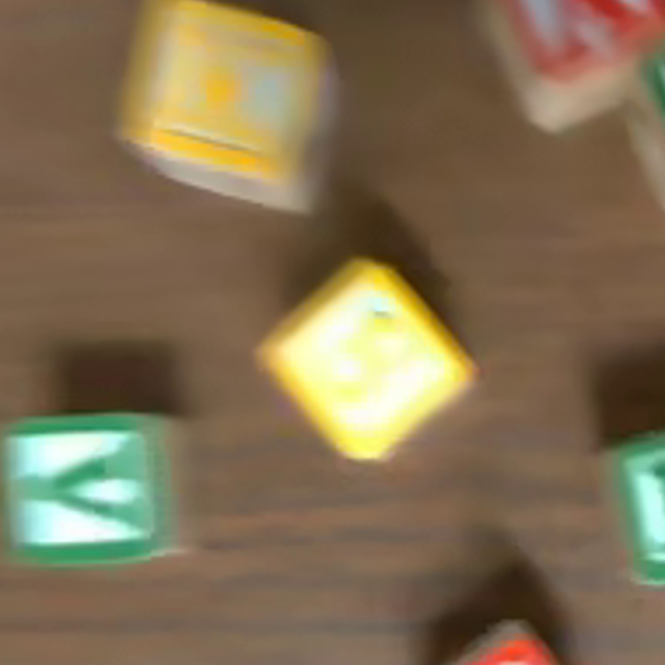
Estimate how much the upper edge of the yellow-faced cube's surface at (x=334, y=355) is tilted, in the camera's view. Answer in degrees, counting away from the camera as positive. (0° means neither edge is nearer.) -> 3
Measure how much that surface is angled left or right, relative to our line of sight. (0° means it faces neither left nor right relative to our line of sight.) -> 5 deg left.
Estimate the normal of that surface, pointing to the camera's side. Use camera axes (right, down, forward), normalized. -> [-0.09, -0.06, -0.99]
